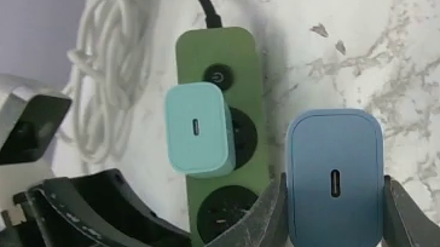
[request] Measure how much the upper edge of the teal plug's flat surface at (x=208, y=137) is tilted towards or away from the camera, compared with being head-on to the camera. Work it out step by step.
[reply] Normal (right, down, forward): [-0.20, -0.07, -0.98]
Result: 2° away from the camera
